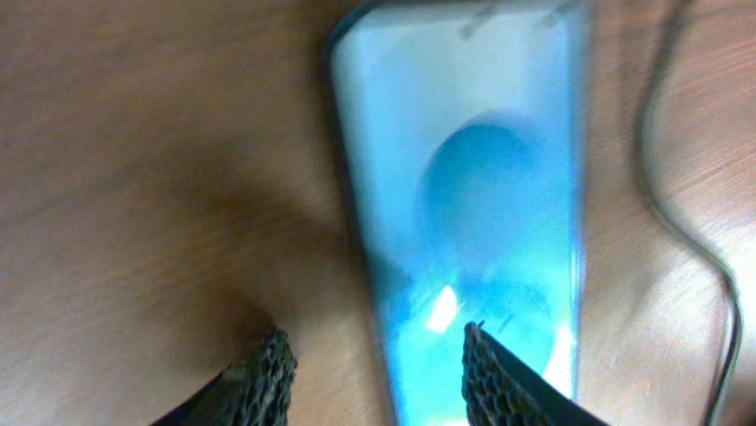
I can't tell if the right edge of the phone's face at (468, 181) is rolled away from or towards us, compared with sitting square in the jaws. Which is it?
Away.
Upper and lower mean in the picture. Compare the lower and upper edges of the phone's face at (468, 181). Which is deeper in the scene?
Lower.
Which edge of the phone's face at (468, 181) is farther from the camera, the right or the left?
Right.
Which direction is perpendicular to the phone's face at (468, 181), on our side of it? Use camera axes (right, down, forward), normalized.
(0.42, 0.23, -0.88)
